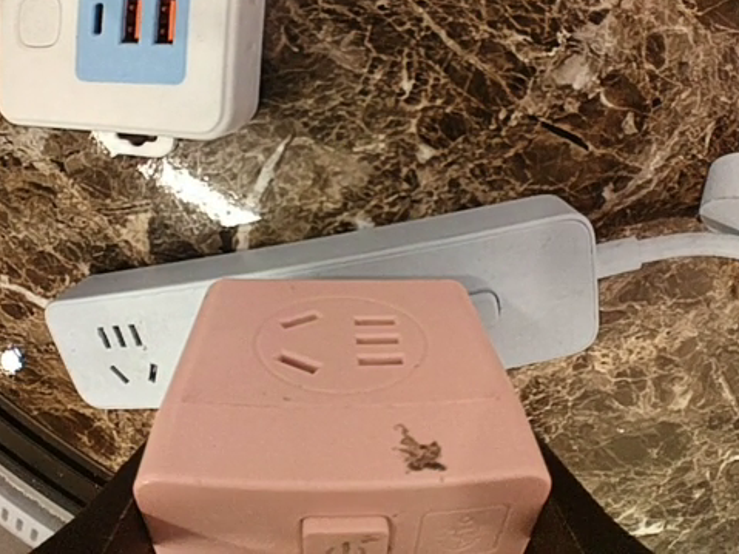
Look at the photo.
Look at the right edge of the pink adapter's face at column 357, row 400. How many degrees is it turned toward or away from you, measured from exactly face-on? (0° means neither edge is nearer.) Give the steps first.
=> Normal (right, down, forward): [0.05, -0.88, -0.48]
Result: 3° away from me
